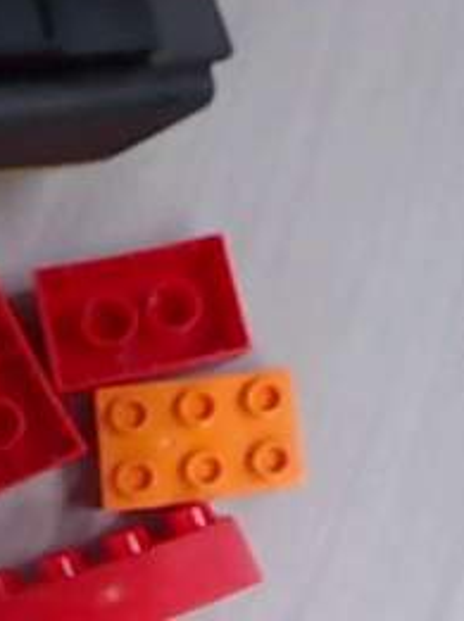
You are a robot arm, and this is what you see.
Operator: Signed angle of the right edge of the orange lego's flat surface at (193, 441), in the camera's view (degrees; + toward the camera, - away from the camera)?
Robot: -7
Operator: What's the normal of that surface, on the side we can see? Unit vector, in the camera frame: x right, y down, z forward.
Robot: x=0.15, y=-0.14, z=-0.98
